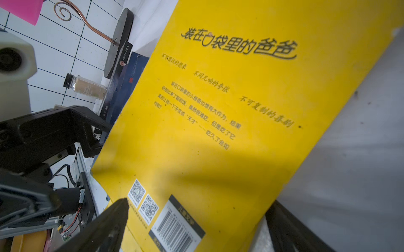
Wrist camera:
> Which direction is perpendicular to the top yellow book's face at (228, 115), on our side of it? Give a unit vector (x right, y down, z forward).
x=-0.46, y=-0.17, z=-0.87
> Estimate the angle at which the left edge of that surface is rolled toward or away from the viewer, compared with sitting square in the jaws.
30 deg away
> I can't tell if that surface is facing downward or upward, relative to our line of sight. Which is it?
up
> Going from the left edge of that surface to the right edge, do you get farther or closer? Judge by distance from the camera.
closer
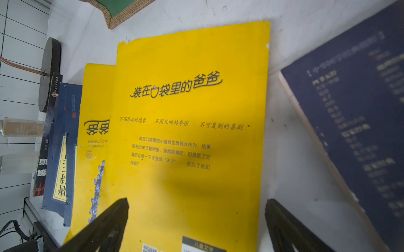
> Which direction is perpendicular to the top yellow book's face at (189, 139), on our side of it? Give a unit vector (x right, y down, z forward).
x=-0.31, y=-0.08, z=-0.95
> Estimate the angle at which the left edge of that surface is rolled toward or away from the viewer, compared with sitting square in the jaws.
20 deg away
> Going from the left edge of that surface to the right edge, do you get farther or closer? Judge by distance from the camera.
closer
